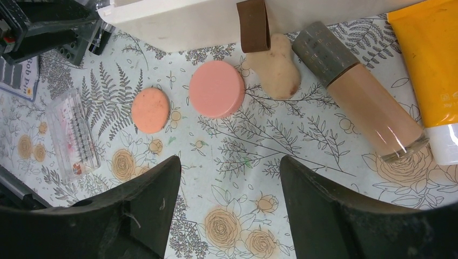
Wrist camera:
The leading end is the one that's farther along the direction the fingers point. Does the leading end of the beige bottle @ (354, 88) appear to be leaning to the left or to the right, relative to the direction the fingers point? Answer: left
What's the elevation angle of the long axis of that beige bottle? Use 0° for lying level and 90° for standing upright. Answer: 2 deg
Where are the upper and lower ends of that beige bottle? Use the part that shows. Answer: (303, 29) and (410, 154)
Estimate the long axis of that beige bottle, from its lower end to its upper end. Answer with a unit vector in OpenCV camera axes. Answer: x=-0.55, y=-0.81, z=0.23
